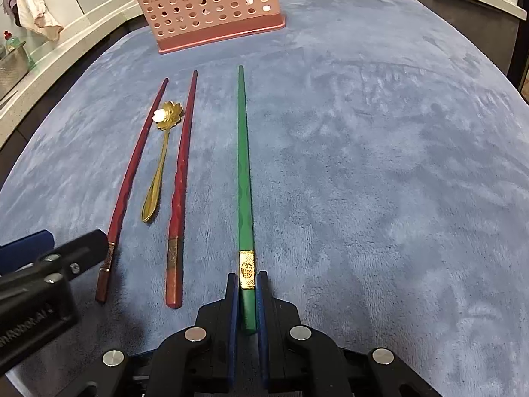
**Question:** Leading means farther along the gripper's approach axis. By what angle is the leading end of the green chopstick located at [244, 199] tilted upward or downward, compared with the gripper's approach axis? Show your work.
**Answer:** Ends: upper [240, 65]; lower [248, 333]
Axis, lower to upper (right, down, forward): (-0.07, -0.81, 0.59)
Fingers: (-0.06, -0.19, 0.98)
Result: 43 degrees up

